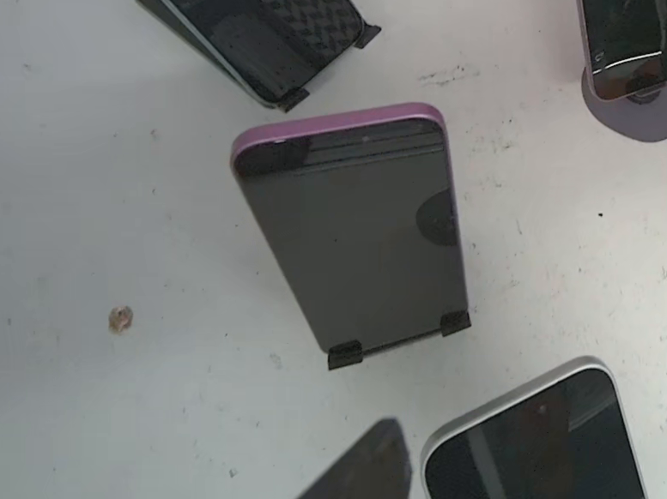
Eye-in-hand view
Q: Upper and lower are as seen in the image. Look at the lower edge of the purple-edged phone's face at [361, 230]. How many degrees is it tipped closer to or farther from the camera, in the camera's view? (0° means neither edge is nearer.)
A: 54° farther from the camera
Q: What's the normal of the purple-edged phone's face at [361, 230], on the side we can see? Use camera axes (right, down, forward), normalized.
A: (0.11, 0.82, -0.57)
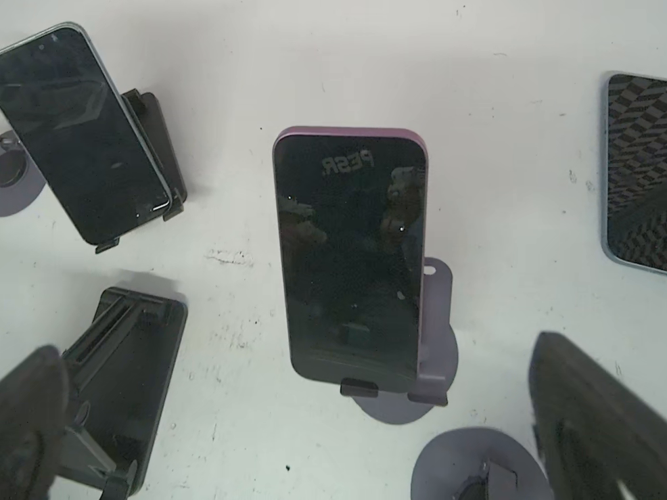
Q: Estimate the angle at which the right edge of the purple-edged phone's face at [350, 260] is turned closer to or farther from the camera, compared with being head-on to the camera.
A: 7° closer to the camera
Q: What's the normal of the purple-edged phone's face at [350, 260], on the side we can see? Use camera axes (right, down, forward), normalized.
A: (-0.13, 0.59, -0.79)
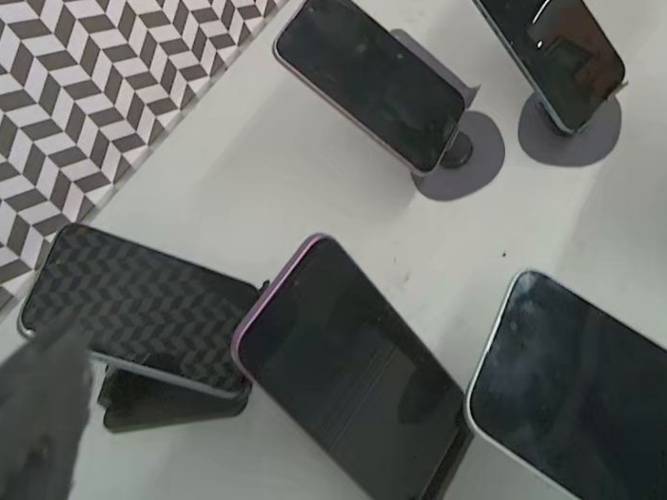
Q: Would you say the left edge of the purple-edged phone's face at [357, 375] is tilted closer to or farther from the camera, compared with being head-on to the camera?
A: closer to the camera
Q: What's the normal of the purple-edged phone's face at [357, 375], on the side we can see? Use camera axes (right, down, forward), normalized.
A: (0.53, 0.20, -0.82)
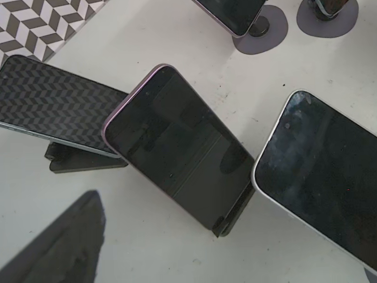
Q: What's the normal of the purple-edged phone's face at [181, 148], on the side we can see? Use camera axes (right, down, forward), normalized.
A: (0.50, 0.32, -0.81)
